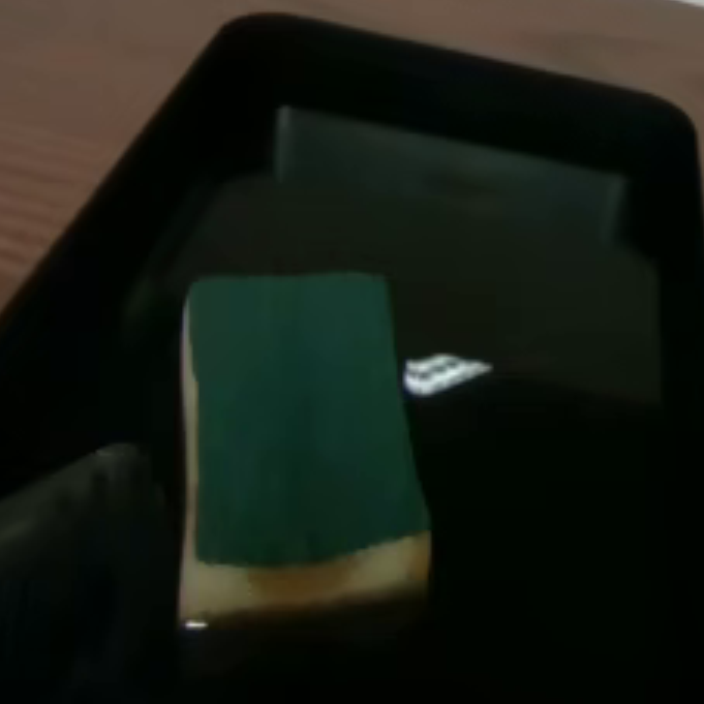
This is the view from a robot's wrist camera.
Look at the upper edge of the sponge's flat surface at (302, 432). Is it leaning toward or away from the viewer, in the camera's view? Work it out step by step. Normal (right, down, forward): (0.02, -0.63, -0.78)
Result: away from the viewer
